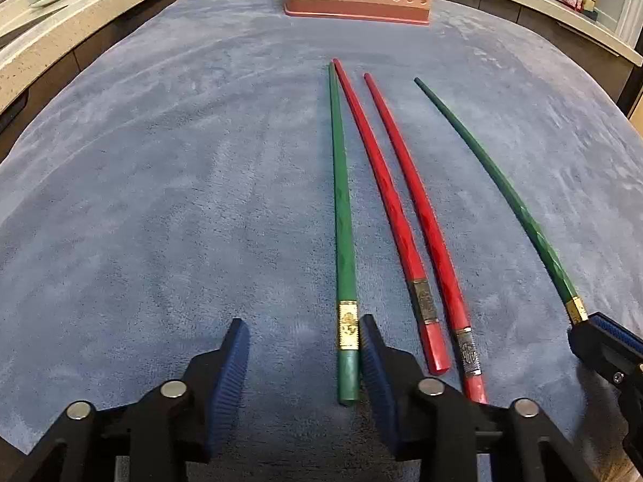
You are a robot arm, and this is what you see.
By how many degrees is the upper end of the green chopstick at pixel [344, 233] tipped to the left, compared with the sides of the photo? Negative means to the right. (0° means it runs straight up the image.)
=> 3
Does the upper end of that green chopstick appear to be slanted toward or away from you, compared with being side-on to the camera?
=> Away.
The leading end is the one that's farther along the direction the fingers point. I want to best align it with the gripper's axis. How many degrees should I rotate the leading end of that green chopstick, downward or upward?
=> Turn it 41° down.
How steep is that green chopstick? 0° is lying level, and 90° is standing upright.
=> 0°.
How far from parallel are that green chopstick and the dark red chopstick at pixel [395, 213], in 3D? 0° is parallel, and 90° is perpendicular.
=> 7°.
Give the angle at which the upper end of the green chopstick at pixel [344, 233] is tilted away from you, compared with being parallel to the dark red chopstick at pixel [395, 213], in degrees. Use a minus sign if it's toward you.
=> 1
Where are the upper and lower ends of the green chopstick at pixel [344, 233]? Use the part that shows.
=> [330, 62] and [349, 404]
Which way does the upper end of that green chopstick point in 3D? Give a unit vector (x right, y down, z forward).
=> [0.00, -0.83, 0.56]
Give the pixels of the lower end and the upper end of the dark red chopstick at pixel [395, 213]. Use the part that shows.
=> [440, 373] and [334, 59]
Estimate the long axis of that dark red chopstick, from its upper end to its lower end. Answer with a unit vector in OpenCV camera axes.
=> [0.13, 0.83, -0.55]
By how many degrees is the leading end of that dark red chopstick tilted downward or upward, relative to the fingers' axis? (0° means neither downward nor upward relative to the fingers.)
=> 40° up.
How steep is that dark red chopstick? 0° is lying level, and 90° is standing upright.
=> 0°.
